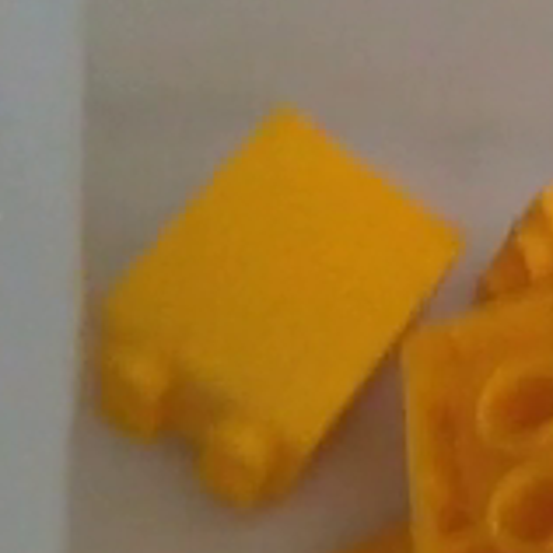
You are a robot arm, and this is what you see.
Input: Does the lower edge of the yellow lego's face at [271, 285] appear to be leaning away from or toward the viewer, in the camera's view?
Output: toward
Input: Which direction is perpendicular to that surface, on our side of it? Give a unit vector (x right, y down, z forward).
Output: x=0.09, y=-0.37, z=-0.92
